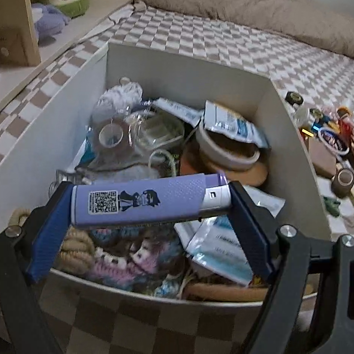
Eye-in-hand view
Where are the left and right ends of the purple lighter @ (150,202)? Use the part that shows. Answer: (70,207) and (229,190)
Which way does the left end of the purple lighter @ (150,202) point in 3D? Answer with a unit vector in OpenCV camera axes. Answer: [-0.97, 0.11, -0.20]
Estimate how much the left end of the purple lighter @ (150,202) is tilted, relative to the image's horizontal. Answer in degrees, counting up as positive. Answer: -6
